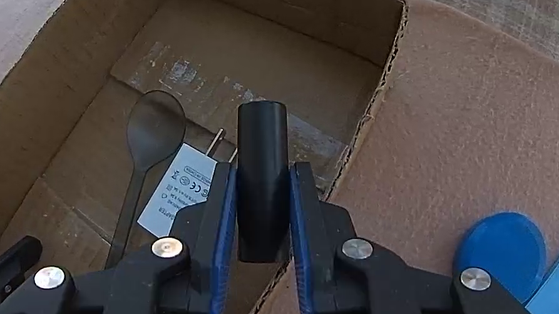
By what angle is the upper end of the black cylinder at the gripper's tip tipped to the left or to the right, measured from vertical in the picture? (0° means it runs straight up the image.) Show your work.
Ends: upper (264, 101); lower (263, 263)
Result: 0°

